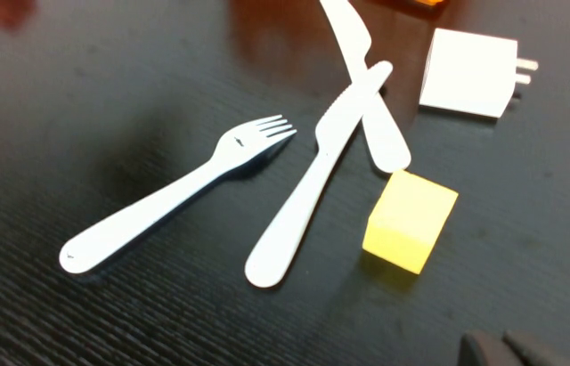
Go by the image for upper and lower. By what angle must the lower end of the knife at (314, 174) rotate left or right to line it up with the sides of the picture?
turn it right by 27 degrees
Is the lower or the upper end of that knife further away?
upper
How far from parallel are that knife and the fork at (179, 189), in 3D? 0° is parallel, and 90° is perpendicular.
27 degrees
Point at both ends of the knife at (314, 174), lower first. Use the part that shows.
(257, 286) and (375, 55)
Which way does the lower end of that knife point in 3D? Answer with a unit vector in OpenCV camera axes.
(-0.41, 0.77, -0.48)
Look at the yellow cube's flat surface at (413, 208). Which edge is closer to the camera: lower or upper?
lower
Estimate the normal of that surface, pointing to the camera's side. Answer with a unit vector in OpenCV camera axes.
(-0.04, -0.49, -0.87)
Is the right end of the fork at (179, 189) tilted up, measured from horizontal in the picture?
yes
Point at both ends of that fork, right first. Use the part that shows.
(287, 116) and (63, 268)
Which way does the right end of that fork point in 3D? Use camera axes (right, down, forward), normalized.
(0.78, -0.56, 0.28)
